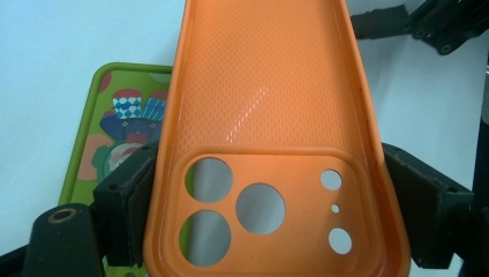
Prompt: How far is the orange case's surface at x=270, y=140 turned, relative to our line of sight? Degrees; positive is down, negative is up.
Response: -25

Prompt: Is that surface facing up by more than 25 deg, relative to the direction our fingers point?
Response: yep

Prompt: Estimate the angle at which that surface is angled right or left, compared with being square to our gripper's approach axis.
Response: 2 deg right

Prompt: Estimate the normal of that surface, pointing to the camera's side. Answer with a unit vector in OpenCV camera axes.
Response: [0.02, -0.43, -0.90]

